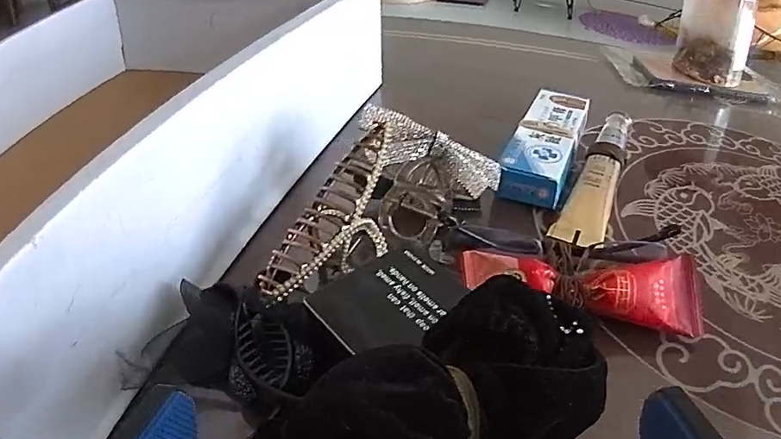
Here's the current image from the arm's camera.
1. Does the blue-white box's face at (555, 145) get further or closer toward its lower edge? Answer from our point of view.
Closer.
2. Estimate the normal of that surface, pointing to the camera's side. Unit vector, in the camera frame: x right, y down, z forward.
x=-0.01, y=-0.80, z=-0.60
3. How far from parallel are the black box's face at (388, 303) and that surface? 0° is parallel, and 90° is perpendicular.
5 degrees.
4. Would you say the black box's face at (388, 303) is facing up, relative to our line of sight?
Yes.
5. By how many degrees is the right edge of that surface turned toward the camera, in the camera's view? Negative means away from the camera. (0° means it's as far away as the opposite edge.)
-3
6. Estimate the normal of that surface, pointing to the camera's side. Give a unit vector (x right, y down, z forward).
x=0.04, y=-0.76, z=-0.65
